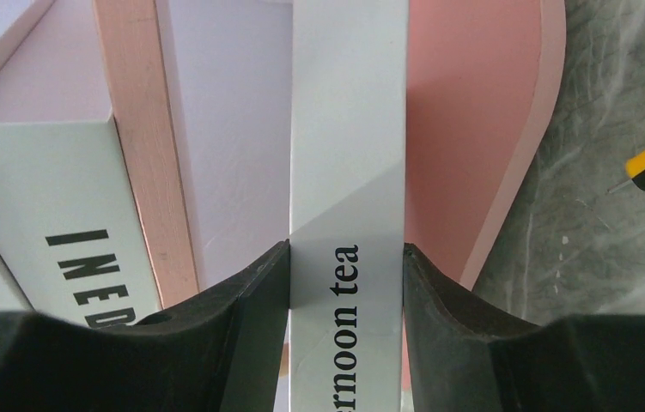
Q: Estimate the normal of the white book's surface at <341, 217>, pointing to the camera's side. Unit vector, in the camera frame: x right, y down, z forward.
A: [-0.10, 0.03, -0.99]
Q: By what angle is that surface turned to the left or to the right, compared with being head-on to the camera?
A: left by 3 deg
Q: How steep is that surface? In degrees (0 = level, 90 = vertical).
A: 67 deg
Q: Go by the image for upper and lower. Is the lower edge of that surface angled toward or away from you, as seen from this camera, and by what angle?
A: away by 3 deg
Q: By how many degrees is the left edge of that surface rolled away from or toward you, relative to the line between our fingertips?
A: 0 deg
